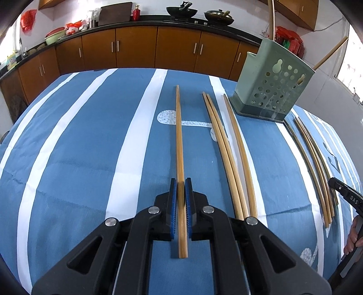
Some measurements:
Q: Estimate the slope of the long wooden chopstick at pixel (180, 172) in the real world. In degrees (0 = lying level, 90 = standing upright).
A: 0°
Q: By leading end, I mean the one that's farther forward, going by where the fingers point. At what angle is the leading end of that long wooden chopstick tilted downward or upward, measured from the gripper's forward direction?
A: Up by 36°
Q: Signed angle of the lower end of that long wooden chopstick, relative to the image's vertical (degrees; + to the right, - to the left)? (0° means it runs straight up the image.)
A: 2
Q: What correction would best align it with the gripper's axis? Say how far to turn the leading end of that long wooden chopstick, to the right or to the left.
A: Turn it right by 2°
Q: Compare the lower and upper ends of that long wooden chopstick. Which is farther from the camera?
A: Upper
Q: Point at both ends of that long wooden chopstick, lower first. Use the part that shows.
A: (183, 258) and (177, 85)
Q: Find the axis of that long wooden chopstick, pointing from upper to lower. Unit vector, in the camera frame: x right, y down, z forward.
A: [0.03, 0.78, -0.62]
